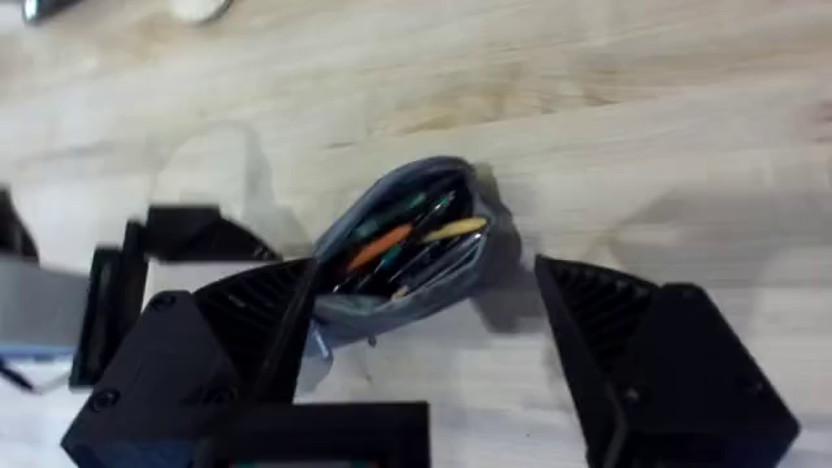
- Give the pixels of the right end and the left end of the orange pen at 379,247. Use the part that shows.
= 411,225 and 346,268
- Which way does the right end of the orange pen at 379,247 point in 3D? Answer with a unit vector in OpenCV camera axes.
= (0.80, -0.53, -0.27)
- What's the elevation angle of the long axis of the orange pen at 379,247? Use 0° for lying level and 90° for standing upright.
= 2 degrees
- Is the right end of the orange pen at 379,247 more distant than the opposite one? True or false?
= false
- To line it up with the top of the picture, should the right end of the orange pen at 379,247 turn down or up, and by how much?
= turn it 34 degrees down
